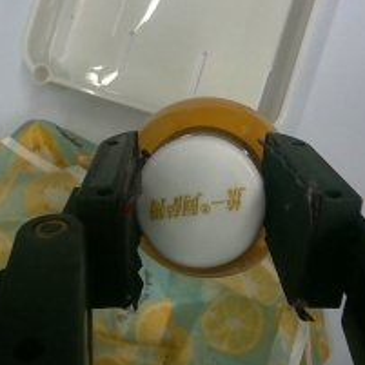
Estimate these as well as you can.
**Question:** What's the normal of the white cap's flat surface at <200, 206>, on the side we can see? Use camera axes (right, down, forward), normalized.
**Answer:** [-0.04, 0.15, -0.99]

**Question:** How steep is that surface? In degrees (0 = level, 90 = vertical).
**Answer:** 5°

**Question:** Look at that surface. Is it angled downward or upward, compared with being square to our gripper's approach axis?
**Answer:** up

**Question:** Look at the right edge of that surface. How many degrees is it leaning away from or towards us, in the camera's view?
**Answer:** 0°

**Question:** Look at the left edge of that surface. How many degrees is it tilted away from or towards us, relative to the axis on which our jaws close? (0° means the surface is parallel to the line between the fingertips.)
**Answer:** away by 5°

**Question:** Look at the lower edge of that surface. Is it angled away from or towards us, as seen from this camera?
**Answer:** away

